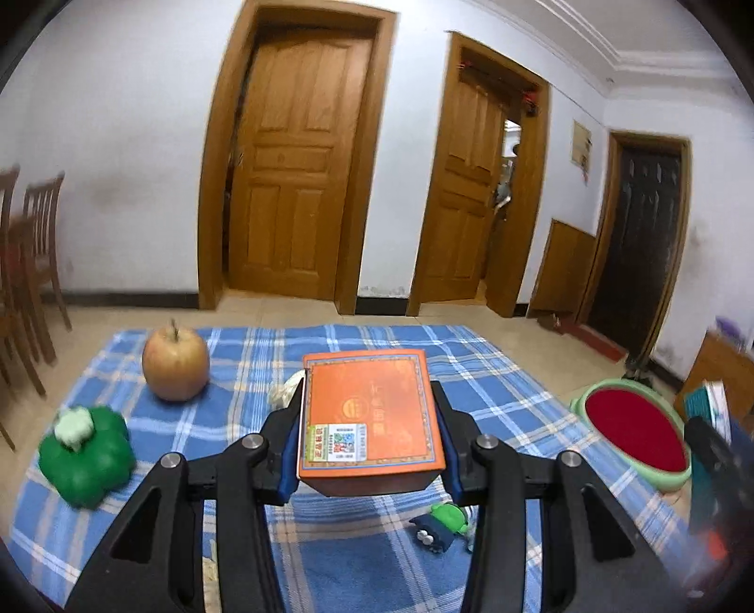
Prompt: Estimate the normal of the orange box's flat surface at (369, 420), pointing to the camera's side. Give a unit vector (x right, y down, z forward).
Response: x=-0.02, y=-0.70, z=-0.72

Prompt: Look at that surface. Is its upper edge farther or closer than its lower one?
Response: farther

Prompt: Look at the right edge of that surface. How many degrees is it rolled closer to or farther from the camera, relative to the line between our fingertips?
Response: closer by 3°

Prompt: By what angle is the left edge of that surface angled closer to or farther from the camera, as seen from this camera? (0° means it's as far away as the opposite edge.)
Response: farther by 3°

